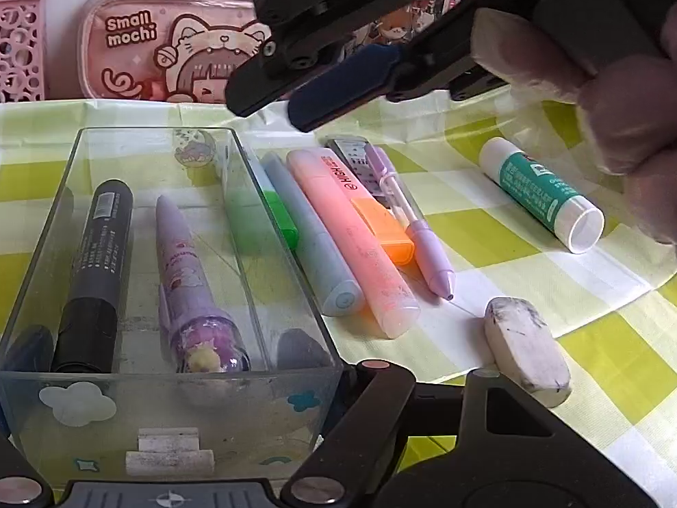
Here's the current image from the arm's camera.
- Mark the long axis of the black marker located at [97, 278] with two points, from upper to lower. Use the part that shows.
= [116, 180] and [80, 376]
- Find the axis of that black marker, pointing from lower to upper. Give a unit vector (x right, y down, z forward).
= (-0.29, -0.53, 0.80)
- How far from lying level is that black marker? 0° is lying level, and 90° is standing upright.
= 0°
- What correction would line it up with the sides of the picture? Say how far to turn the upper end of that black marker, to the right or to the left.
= turn it left by 10°
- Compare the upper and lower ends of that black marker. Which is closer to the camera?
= lower
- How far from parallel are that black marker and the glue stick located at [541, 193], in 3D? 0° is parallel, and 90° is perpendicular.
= 2°
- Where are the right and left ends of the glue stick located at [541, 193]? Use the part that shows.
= [596, 244] and [482, 145]
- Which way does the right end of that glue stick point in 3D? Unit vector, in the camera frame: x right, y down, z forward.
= (0.27, 0.55, -0.79)
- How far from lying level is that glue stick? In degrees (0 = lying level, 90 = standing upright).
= 1°
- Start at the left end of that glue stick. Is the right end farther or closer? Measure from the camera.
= closer
